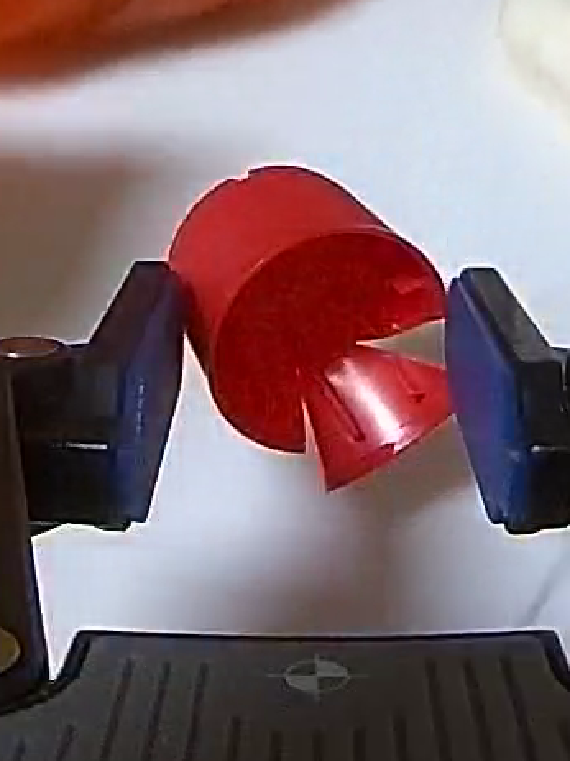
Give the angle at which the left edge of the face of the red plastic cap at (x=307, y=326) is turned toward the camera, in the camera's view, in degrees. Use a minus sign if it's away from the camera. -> 23
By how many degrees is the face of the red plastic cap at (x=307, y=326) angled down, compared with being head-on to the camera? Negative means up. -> 23
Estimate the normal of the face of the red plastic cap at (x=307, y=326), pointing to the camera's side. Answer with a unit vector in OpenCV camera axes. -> (0.34, 0.40, -0.85)
